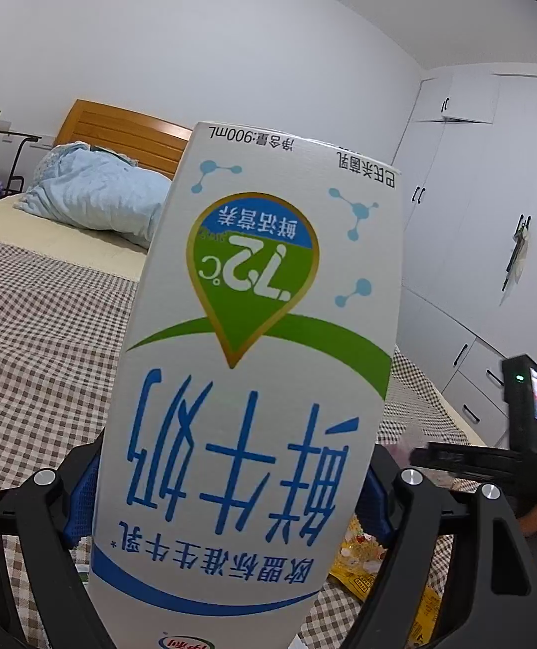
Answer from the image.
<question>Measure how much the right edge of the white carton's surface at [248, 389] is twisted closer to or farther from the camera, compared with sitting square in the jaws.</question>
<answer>2 degrees closer</answer>
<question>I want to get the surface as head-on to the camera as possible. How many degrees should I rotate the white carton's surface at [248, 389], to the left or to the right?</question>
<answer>turn it 3 degrees left</answer>
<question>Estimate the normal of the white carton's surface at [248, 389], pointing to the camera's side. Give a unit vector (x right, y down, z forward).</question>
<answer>[0.11, -0.17, -0.98]</answer>
